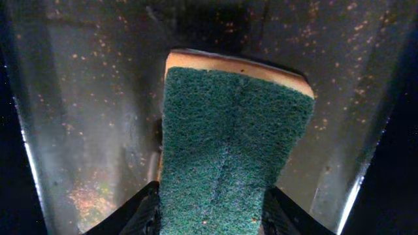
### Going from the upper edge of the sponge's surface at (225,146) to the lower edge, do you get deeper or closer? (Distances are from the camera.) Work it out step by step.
Normal (right, down, forward): [-0.01, 0.37, -0.93]
Result: Deeper.

